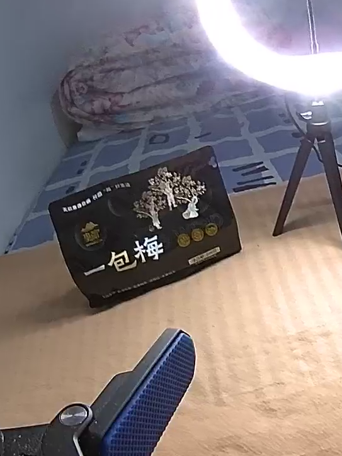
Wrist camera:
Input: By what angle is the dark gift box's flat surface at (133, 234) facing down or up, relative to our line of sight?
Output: 8 degrees down.
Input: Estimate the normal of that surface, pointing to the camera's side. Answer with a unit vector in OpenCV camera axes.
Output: x=0.11, y=0.12, z=-0.99
